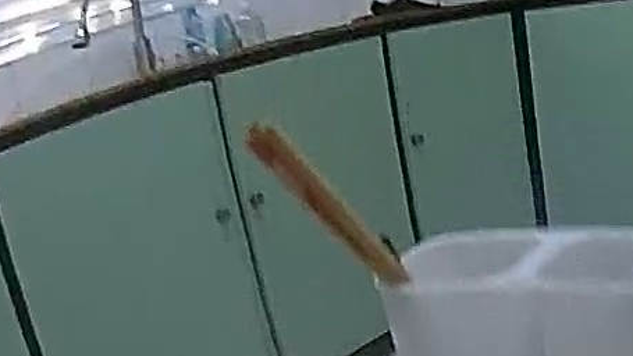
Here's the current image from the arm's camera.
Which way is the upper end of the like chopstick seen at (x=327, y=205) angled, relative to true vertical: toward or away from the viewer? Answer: toward
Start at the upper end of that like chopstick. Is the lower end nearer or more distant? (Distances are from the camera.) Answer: more distant
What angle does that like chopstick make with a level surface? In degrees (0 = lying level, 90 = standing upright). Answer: 59 deg
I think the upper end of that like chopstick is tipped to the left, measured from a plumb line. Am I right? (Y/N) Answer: Y
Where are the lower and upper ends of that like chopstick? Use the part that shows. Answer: (x=404, y=284) and (x=251, y=126)
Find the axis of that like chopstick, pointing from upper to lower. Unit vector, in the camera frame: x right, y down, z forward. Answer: x=0.67, y=0.69, z=0.28
